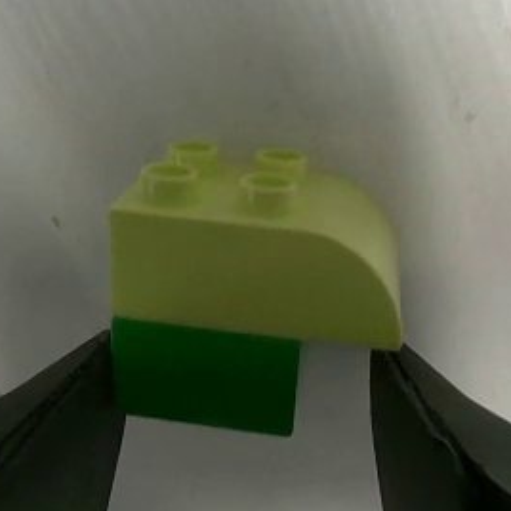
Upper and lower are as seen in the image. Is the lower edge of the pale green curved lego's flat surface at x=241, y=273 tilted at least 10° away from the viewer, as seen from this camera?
Yes
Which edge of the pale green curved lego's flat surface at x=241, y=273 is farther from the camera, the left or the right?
Left
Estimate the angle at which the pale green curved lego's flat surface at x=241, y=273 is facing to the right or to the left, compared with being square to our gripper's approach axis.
6° left
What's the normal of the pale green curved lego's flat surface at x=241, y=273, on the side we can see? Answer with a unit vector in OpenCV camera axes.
[-0.13, 0.44, -0.89]
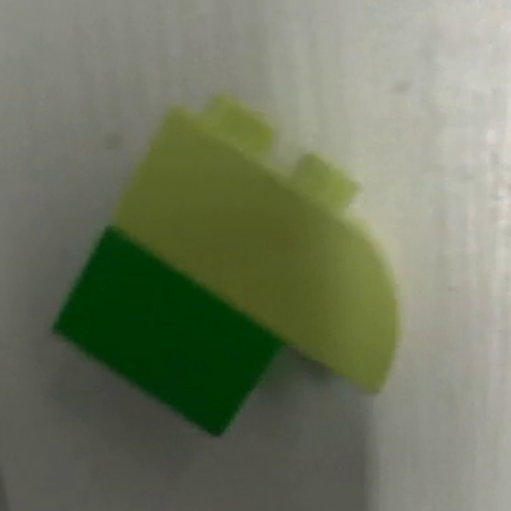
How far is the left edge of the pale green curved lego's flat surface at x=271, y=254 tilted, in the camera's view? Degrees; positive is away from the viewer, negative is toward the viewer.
2
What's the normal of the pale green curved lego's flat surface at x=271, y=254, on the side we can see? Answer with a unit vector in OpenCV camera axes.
[-0.05, 0.03, -1.00]
